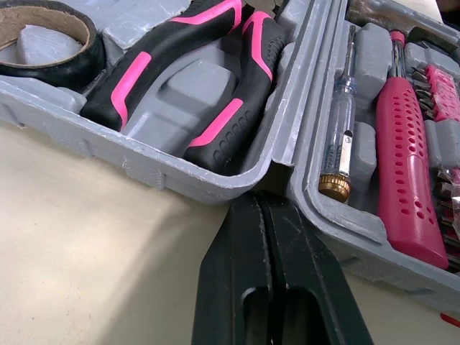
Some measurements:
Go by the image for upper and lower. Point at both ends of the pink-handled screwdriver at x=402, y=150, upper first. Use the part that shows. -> x=391, y=32 and x=412, y=267
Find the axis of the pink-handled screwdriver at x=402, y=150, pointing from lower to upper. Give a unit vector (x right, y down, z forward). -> [0.32, -0.72, 0.62]
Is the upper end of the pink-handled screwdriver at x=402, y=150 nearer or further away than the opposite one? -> further away
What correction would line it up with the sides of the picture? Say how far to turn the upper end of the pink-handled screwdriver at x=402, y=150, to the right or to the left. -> turn it 5° right
